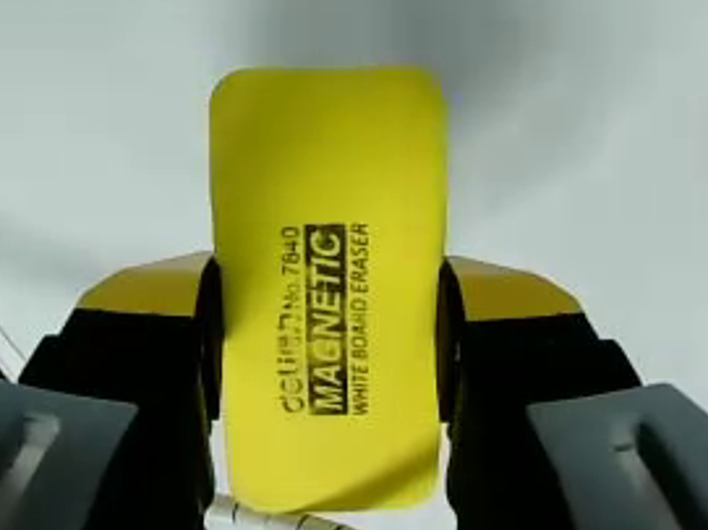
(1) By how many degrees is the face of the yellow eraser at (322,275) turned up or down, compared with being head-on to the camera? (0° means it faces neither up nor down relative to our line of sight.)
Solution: down by 14°
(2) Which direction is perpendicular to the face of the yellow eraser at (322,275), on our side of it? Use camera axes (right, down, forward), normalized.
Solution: x=0.03, y=0.23, z=-0.97
